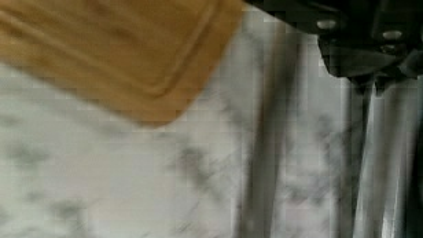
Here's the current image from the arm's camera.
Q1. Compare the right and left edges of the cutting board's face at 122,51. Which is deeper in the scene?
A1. the right edge

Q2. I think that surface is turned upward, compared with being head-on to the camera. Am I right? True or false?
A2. true

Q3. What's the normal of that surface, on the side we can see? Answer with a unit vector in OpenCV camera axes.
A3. x=0.41, y=-0.13, z=-0.90

